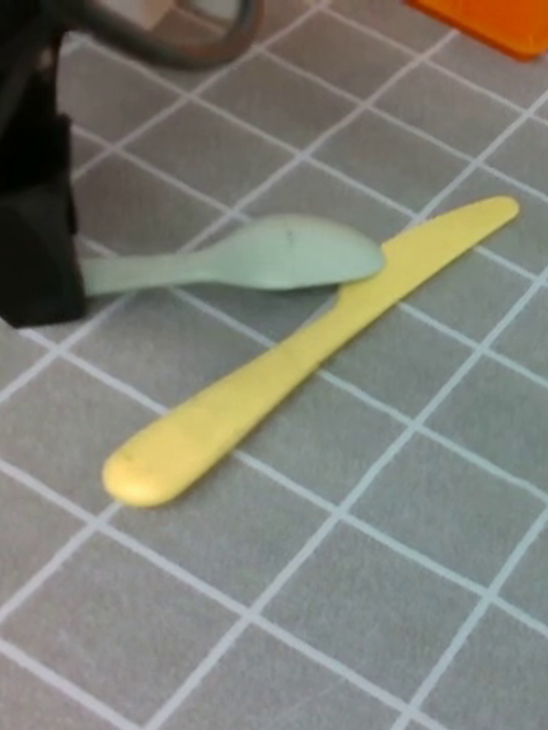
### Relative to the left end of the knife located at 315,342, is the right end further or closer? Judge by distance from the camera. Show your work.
Ends: right 505,187; left 117,502
Axis, left to right (right, down, forward): [0.65, -0.53, 0.54]
Result: Further.

